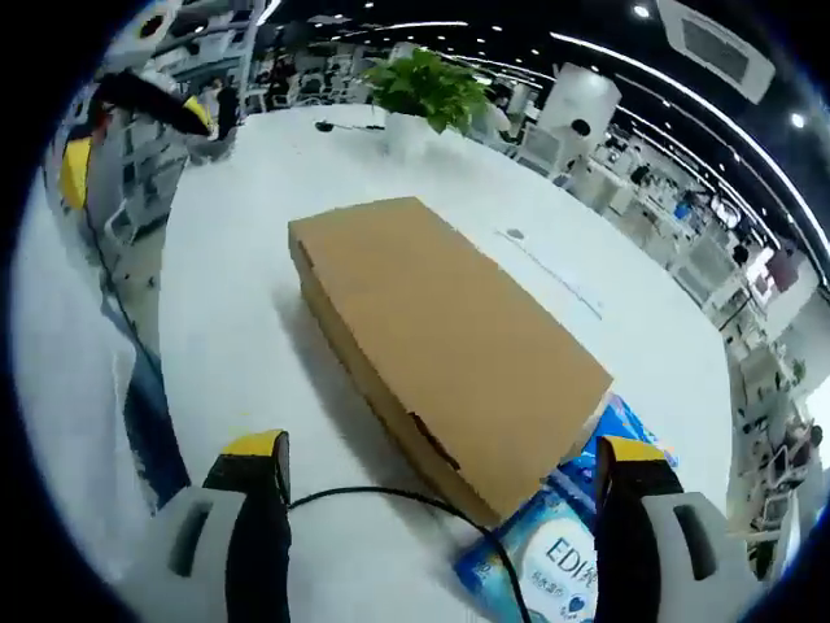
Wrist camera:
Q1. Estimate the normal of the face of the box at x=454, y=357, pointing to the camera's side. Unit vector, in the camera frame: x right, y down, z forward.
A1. [0.16, -0.65, -0.74]

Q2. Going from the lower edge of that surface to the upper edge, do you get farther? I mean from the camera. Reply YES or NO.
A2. YES

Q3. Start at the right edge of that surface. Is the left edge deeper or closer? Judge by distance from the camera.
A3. closer

